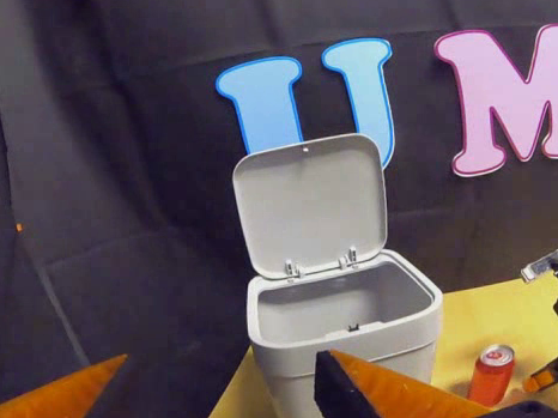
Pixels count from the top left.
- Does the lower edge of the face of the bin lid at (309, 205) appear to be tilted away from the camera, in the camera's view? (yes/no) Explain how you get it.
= Normal (right, down, forward): [0.15, 0.38, -0.91]
Result: yes
